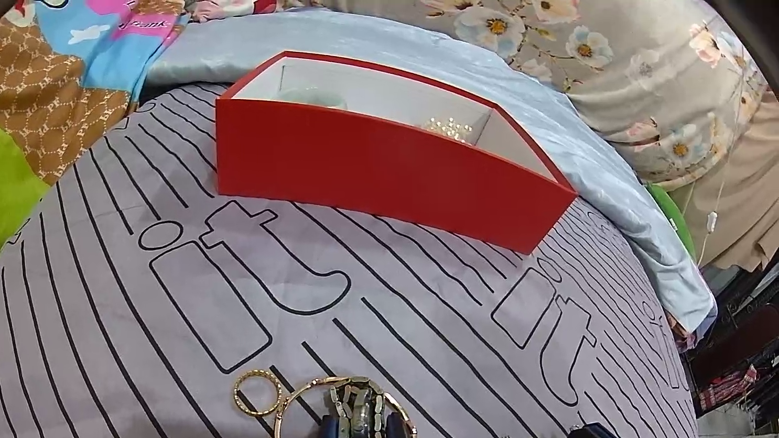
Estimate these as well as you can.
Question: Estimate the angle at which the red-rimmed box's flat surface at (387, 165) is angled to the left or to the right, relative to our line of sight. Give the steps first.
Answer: Normal (right, down, forward): (0.05, 0.63, -0.77)
Result: Right by 3 degrees

